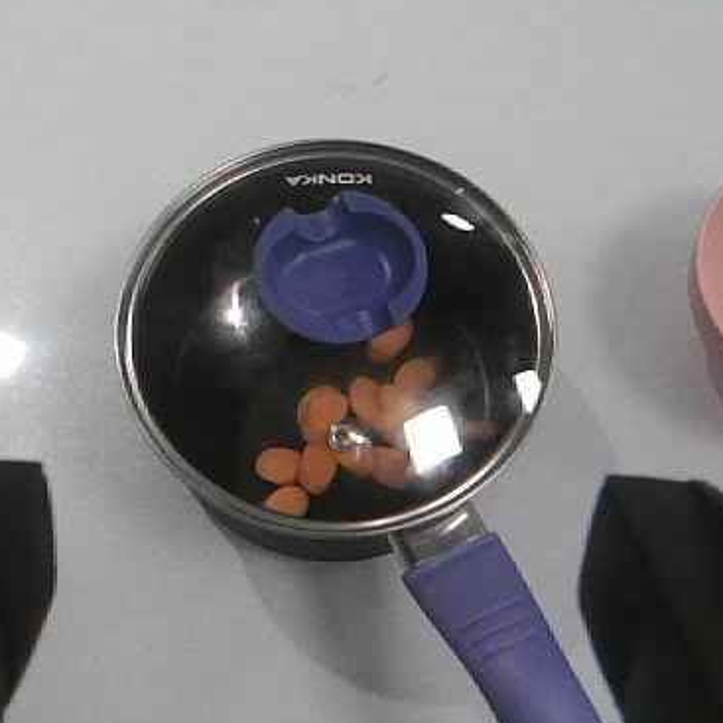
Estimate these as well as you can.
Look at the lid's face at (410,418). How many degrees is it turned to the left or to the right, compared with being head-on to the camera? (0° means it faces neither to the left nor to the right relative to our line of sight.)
Right by 4 deg.
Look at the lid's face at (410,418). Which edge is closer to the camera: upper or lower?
Lower.
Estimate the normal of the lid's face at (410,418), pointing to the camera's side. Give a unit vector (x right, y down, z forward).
x=0.02, y=-0.36, z=-0.93
